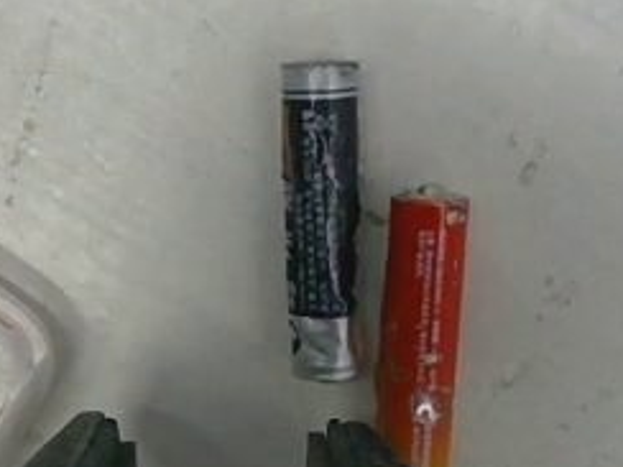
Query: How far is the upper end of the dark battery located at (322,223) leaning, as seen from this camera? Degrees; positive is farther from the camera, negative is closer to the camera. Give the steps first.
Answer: Ends: upper (317,63); lower (326,381)
Axis, lower to upper (right, down, forward): [-0.03, -0.98, -0.20]
Result: -11
